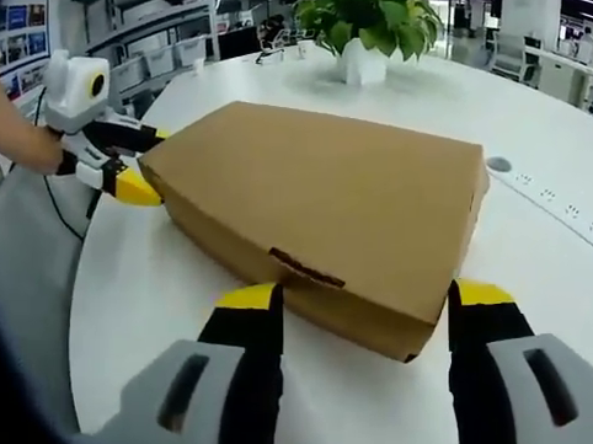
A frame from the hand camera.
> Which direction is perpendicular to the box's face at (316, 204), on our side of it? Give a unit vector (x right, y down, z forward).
[-0.20, -0.68, -0.70]
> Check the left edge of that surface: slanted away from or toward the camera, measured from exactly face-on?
Away.
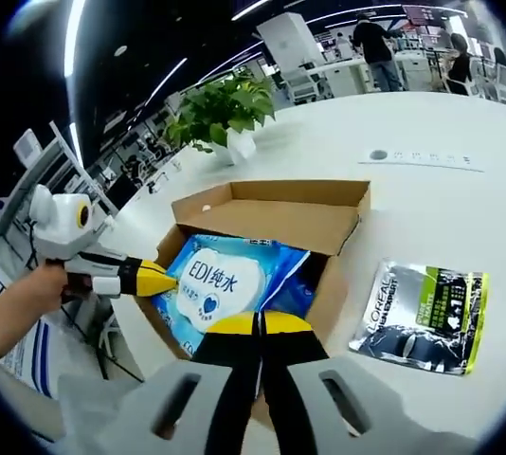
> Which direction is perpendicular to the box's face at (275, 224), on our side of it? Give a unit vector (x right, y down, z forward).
[-0.16, -0.93, -0.34]
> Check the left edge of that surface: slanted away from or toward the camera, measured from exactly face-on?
Away.
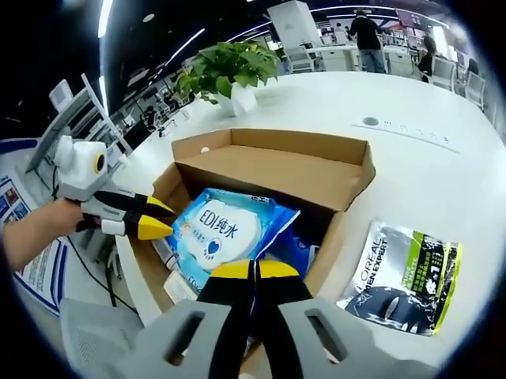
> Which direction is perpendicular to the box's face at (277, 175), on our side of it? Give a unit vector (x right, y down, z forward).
[-0.05, -0.90, -0.42]
